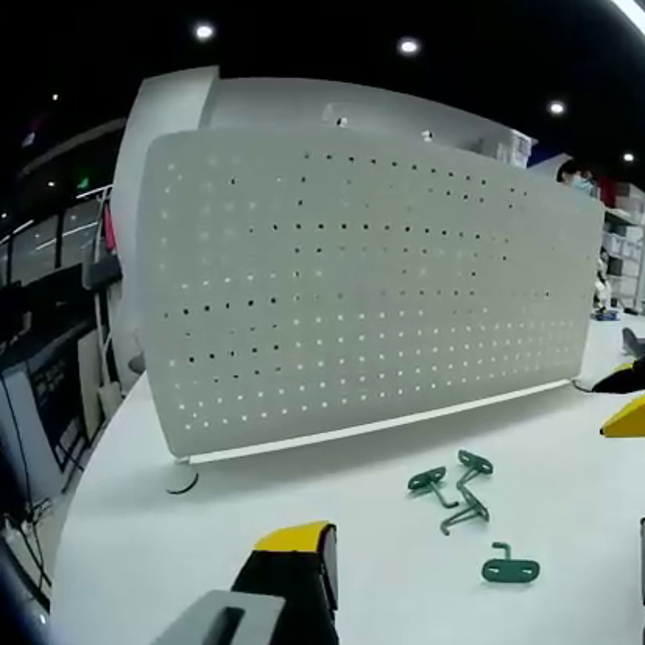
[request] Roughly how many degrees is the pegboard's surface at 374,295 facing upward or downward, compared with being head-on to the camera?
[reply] Downward by 8 degrees.
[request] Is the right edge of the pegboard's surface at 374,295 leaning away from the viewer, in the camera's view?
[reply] Yes.
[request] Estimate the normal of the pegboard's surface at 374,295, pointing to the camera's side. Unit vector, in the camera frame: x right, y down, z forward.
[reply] (0.18, 0.20, -0.96)
